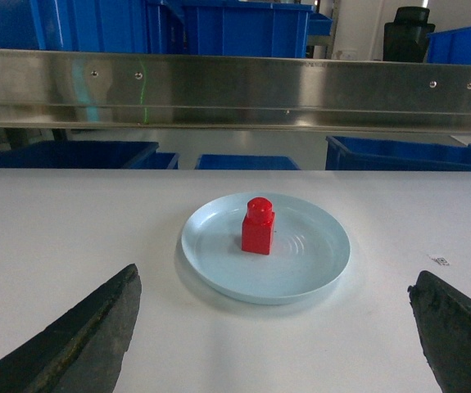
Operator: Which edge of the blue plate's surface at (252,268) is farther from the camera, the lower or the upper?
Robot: upper
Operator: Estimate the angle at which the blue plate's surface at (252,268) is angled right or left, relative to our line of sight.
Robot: 4° right
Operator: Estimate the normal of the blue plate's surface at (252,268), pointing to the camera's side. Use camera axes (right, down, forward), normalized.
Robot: (0.01, -0.84, -0.54)
